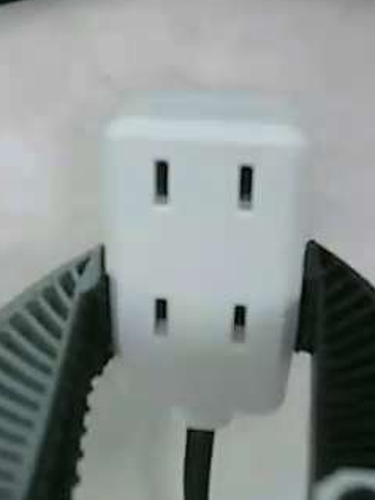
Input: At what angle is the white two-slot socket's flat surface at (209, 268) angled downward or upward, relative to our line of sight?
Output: 24° down
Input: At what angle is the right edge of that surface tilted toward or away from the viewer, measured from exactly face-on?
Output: 6° toward
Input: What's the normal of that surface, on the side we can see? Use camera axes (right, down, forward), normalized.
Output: (-0.12, 0.38, -0.92)
